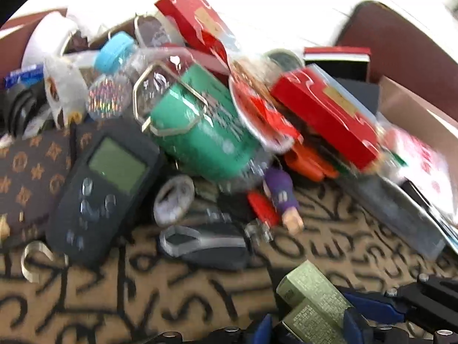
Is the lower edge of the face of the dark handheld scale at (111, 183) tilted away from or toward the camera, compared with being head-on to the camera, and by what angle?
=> away by 1 deg
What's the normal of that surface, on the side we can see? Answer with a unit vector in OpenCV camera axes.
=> (0.30, 0.00, -0.95)
